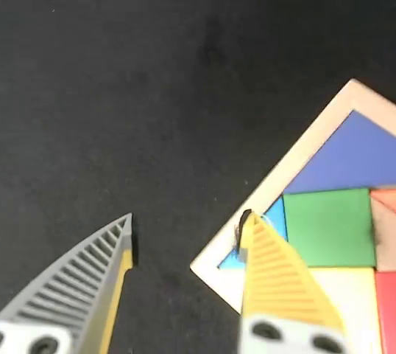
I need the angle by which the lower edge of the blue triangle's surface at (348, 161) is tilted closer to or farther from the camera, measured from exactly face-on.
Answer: Farther by 3 degrees.
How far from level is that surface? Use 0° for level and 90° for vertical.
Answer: 1 degree.
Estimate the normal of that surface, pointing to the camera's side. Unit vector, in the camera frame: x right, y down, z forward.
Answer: [-0.20, 0.10, -0.97]
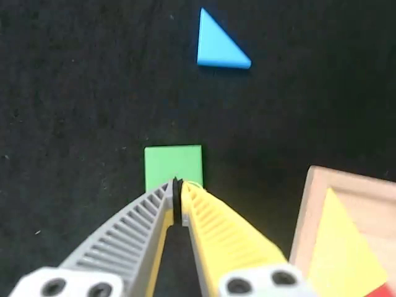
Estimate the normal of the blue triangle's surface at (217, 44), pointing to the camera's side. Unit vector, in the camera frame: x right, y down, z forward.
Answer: [0.00, 0.00, -1.00]
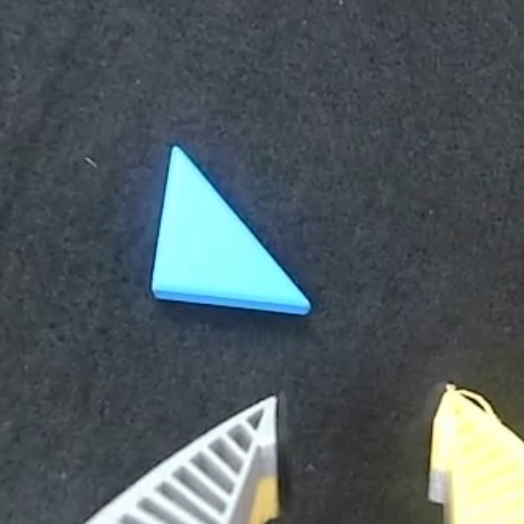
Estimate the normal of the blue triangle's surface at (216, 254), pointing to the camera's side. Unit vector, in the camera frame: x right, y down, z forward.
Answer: [0.03, -0.28, -0.96]
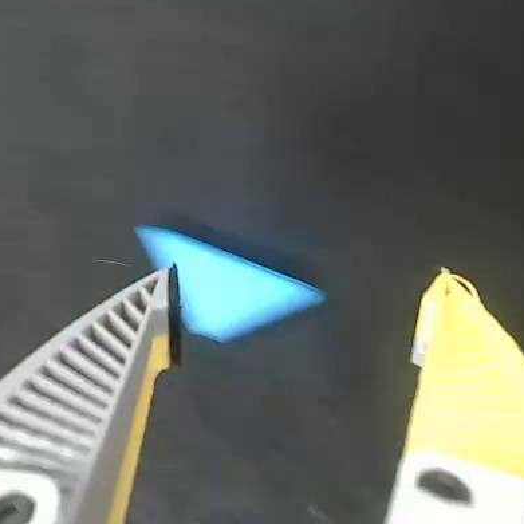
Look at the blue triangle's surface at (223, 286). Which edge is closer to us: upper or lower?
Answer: Upper.
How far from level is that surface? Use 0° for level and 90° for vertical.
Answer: 1 degree.
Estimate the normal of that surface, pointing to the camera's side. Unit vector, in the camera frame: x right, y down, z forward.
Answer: [-0.11, 0.20, -0.97]
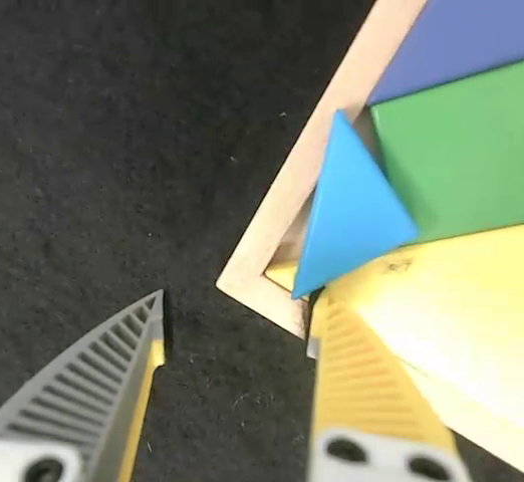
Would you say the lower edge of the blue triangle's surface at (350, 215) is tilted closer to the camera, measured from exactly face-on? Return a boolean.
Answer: False
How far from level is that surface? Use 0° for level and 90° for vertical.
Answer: 6 degrees.
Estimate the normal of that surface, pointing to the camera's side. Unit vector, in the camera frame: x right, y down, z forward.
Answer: [-0.02, 0.29, -0.96]
